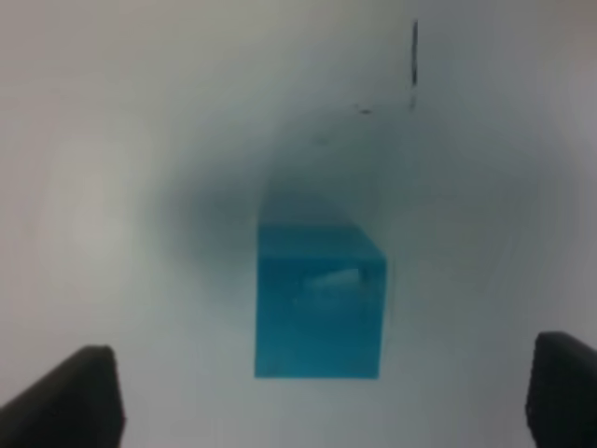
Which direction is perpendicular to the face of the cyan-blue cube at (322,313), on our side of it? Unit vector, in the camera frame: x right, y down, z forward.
(0.10, 0.21, -0.97)

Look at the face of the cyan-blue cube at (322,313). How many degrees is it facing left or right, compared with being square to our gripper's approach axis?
Right by 4 degrees

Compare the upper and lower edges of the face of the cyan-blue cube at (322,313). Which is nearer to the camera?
Upper

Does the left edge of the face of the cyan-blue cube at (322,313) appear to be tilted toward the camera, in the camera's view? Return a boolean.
True

